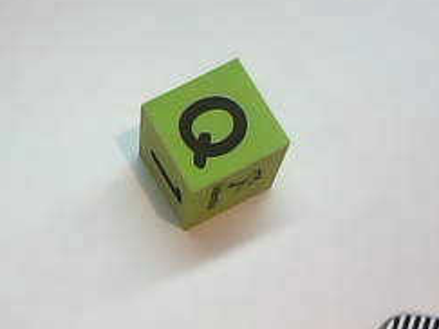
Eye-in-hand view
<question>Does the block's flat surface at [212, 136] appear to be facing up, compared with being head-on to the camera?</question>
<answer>yep</answer>
